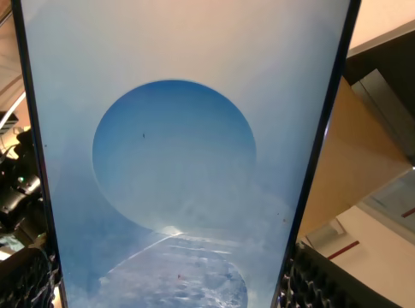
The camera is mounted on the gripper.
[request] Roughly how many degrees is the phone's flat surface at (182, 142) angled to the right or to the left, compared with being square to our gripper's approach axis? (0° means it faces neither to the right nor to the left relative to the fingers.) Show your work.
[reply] Normal (right, down, forward): [0.11, 0.36, -0.92]
Fingers: [-0.11, -0.44, 0.89]
Result: 0°
